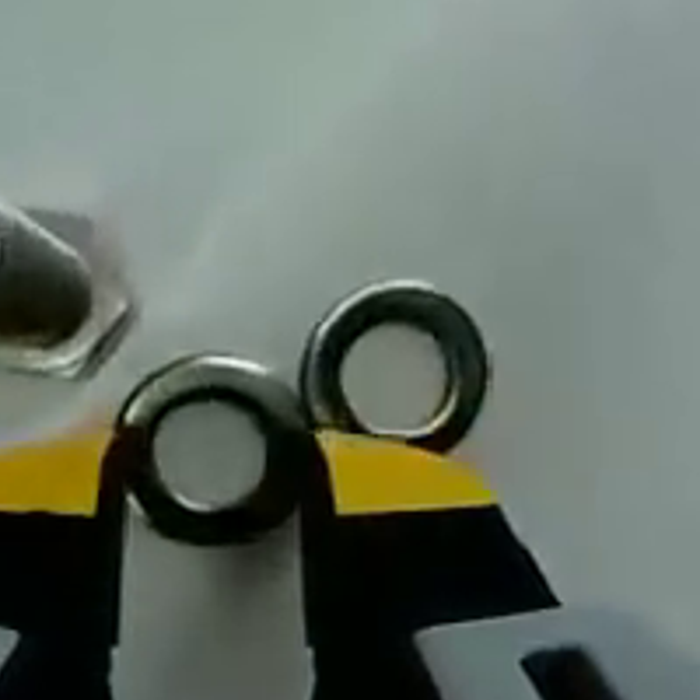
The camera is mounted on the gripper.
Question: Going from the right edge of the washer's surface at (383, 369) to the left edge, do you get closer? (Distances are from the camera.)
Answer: yep

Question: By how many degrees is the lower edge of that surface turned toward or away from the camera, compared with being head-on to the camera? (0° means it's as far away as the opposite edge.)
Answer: 2 degrees away

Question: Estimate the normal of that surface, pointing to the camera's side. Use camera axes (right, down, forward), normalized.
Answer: (0.21, 0.01, -0.98)

